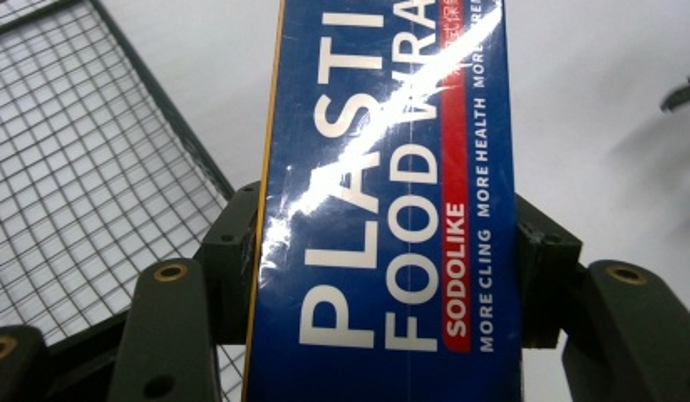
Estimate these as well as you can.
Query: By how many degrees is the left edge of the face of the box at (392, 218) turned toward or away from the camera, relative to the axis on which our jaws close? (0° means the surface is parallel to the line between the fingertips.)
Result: 1° away
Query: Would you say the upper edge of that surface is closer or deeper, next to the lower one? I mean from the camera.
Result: deeper
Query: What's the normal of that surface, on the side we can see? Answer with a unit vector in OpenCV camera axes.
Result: (0.01, -0.25, -0.97)
